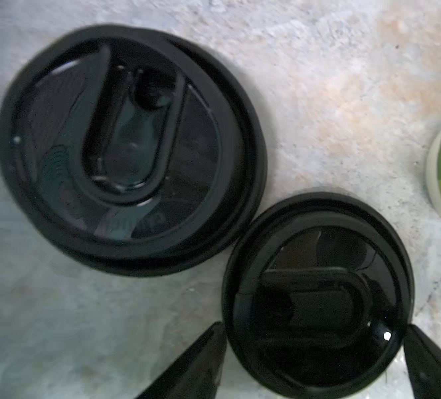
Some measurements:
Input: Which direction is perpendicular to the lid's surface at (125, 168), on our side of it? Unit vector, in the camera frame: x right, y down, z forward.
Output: [-0.20, -0.03, -0.98]
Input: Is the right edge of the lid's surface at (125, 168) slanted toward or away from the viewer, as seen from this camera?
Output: toward
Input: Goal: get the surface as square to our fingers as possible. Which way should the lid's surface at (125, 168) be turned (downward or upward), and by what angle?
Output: turn it down by 27 degrees
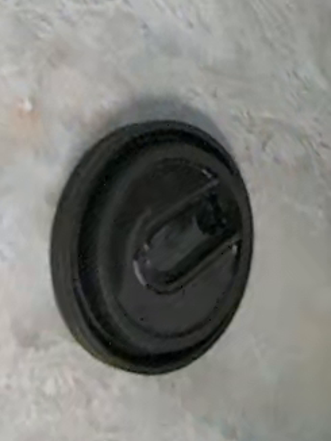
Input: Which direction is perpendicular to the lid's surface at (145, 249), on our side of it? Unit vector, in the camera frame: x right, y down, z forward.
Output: [0.44, 0.06, -0.90]
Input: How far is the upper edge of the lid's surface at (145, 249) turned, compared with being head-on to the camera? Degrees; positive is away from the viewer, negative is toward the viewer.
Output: -5
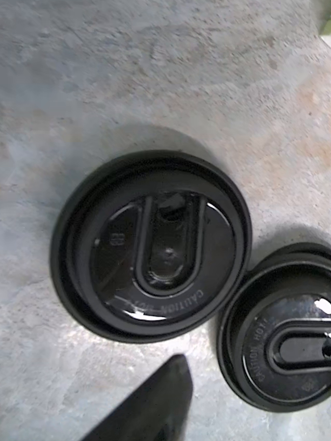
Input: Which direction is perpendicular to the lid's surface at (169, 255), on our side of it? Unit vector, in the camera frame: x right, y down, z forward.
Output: [0.17, 0.20, -0.96]
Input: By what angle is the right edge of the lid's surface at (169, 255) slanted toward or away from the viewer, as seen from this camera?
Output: away by 11 degrees
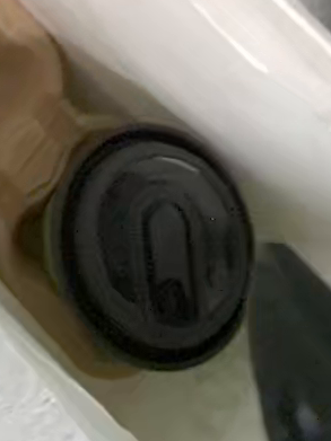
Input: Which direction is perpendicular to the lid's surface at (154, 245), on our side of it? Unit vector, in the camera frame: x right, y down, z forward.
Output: [0.28, -0.05, -0.96]
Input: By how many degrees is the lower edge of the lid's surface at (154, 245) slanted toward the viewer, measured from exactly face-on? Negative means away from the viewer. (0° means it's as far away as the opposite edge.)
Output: 2
